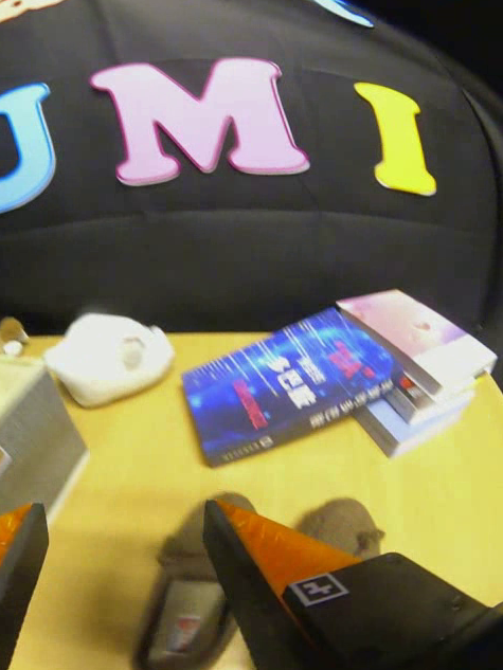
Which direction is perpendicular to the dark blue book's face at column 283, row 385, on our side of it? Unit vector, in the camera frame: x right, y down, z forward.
x=-0.24, y=-0.76, z=-0.60

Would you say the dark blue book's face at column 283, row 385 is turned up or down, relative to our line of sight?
up

